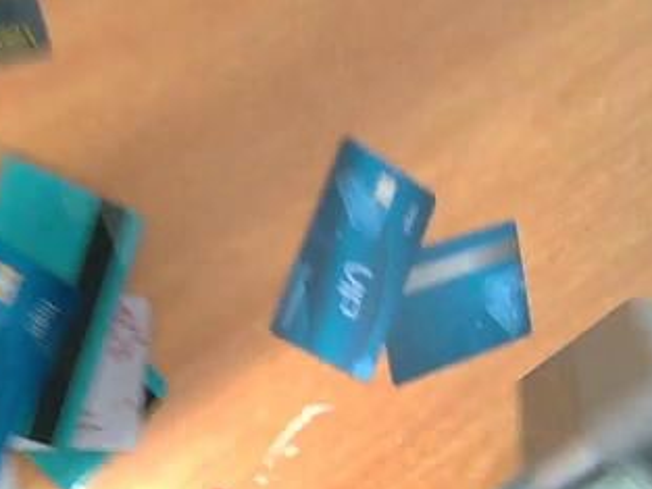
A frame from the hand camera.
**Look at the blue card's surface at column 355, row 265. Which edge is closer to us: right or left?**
the left edge

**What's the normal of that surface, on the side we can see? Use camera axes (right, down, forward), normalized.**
(0.62, -0.05, -0.79)

